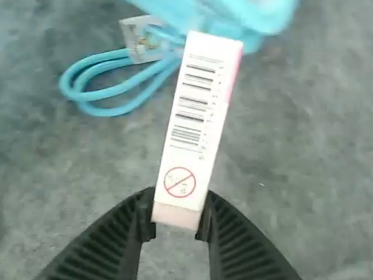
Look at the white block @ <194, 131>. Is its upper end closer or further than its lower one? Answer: closer
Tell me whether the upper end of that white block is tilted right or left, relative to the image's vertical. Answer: right
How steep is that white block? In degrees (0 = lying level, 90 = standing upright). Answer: 14 degrees
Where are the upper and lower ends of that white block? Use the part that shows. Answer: <217, 36> and <171, 224>
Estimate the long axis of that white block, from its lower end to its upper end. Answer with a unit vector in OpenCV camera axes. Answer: x=0.22, y=-0.95, z=-0.24
